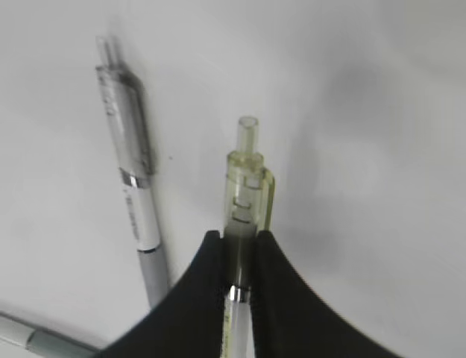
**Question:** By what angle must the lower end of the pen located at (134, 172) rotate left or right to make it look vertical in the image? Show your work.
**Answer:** Ends: lower (159, 304); upper (108, 36)
Result: turn it left by 11 degrees

